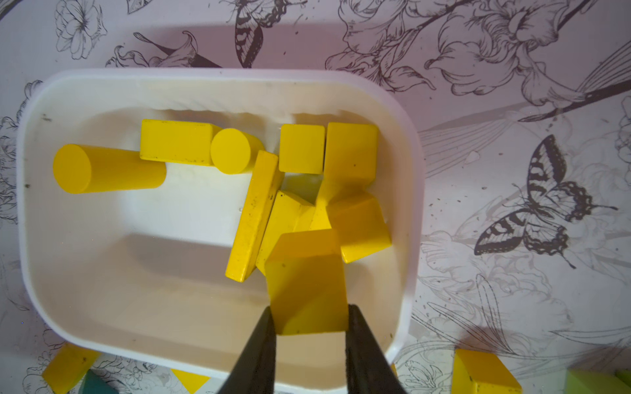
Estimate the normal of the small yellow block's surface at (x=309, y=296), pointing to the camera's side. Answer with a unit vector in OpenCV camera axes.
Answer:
(-0.02, 0.17, -0.99)
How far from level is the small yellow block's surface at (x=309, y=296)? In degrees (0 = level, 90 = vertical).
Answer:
7°
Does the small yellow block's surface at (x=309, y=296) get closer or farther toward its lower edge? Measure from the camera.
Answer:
farther
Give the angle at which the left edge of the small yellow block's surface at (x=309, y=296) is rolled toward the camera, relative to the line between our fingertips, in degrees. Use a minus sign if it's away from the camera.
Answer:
-2
